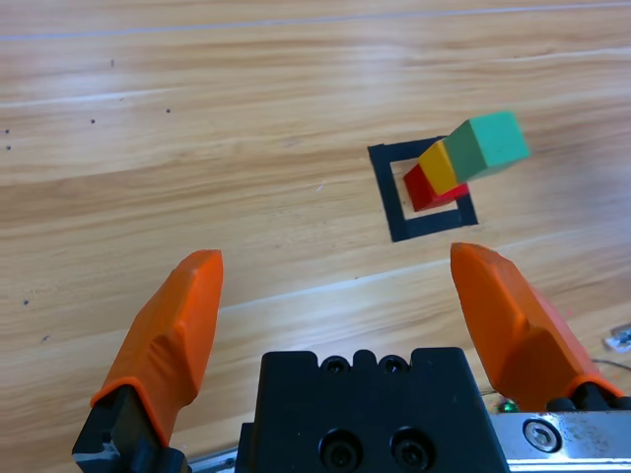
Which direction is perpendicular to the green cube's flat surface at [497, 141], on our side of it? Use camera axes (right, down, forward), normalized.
(0.19, -0.18, -0.97)
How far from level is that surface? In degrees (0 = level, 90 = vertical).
2°
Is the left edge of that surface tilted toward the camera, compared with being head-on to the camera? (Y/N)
Y
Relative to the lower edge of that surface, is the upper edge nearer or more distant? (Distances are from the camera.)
more distant
